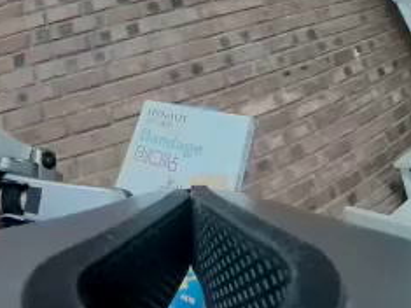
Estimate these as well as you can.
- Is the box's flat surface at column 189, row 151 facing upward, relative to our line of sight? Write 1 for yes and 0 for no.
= 1
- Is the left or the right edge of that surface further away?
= the left edge
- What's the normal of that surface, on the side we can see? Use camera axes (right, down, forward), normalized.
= x=-0.32, y=-0.14, z=-0.94
